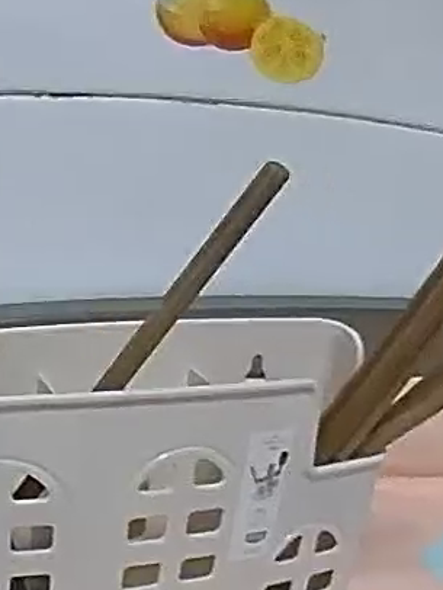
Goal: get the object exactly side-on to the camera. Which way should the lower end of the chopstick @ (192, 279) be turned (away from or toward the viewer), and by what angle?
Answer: turn it 16 degrees toward the viewer
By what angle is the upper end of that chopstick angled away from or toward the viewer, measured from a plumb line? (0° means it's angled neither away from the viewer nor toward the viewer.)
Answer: 4 degrees toward the viewer
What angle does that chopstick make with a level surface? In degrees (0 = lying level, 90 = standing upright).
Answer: 59 degrees
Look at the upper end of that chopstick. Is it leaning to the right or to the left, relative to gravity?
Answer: to the right
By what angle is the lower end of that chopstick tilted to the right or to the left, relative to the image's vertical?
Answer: 38 degrees to the left
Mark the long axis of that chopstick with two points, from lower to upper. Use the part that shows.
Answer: (102, 395) and (282, 165)
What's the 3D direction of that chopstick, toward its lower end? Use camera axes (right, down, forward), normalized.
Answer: (-0.61, 0.75, 0.25)
